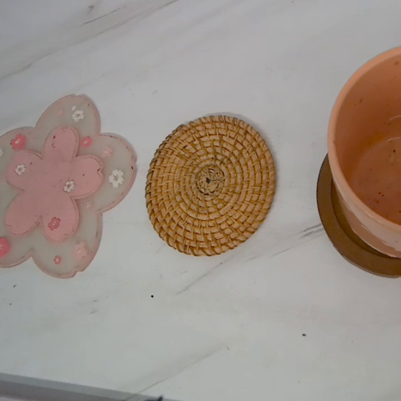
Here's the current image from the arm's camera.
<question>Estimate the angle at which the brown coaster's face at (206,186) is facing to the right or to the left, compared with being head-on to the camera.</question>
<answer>24 degrees left</answer>
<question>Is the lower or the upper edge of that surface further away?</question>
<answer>Upper</answer>
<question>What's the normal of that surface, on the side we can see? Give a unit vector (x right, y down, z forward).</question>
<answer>[-0.41, -0.26, -0.88]</answer>
